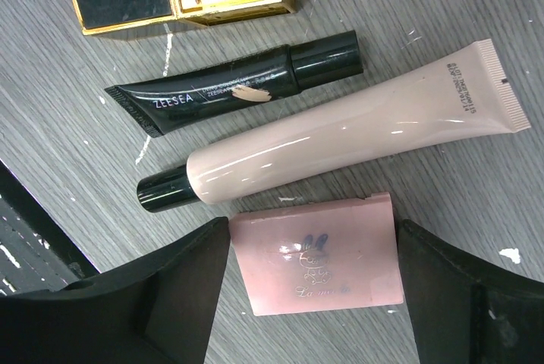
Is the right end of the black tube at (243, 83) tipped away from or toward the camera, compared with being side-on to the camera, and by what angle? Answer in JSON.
{"direction": "toward", "degrees": 19}

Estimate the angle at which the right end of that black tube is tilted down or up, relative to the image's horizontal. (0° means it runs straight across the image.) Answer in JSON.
{"direction": "up", "degrees": 16}

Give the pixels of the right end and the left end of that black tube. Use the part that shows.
(359, 50) and (118, 119)

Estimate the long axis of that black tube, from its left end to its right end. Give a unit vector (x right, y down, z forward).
(0.93, -0.22, -0.28)

